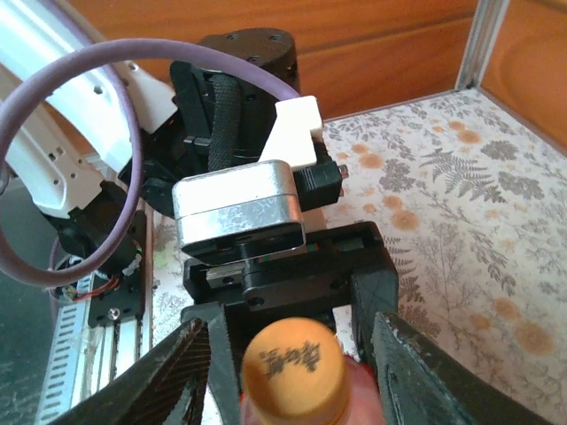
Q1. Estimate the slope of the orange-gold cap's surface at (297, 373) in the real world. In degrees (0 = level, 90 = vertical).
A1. 4°.

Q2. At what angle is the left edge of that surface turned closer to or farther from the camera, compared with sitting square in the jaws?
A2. 6° farther.

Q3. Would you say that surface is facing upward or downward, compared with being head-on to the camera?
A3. Up.

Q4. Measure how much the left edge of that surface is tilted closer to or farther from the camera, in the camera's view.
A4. 6° farther.

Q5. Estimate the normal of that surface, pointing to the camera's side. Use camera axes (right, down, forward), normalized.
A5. (-0.13, -0.64, -0.76)

